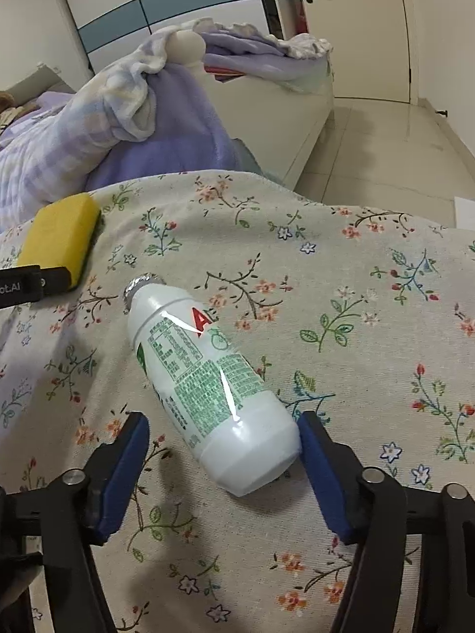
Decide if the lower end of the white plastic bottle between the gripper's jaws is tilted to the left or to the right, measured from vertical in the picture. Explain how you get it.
Ends: lower (271, 481); upper (135, 278)
Result: to the right
